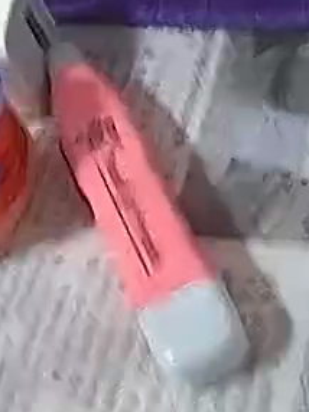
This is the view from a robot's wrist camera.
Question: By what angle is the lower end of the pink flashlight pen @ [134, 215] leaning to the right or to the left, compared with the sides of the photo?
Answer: 26° right

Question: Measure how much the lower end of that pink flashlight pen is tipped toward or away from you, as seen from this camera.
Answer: 40° toward

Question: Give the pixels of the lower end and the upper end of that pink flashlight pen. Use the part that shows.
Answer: [217, 381] and [54, 47]

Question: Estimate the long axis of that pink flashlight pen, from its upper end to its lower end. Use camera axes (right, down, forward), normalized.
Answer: (0.36, 0.70, -0.61)

